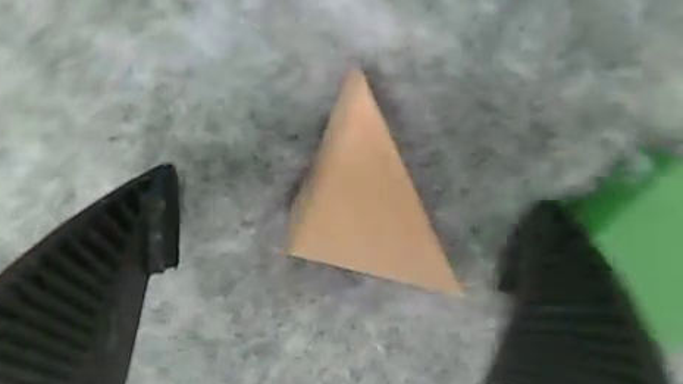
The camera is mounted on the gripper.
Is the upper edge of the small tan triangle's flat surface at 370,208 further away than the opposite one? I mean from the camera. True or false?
false
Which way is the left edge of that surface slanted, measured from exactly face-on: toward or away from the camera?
toward the camera
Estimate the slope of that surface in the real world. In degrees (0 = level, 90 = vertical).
3°
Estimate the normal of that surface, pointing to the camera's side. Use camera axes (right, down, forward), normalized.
x=0.21, y=0.47, z=-0.86
